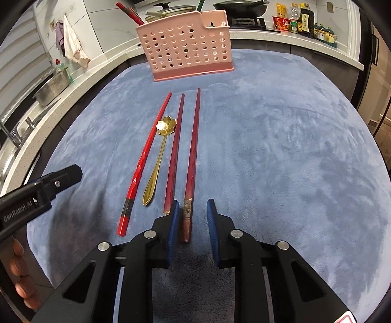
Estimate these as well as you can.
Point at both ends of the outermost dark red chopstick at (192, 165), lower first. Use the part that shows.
(185, 243) and (199, 88)

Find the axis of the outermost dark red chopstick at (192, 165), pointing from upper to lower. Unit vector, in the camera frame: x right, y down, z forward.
(-0.06, 0.81, -0.59)

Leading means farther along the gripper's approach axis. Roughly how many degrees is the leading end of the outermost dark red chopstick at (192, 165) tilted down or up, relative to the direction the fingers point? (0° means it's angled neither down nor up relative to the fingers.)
41° up

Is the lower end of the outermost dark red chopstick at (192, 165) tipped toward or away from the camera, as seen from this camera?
toward

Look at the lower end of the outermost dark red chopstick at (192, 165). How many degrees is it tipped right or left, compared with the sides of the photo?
5° left

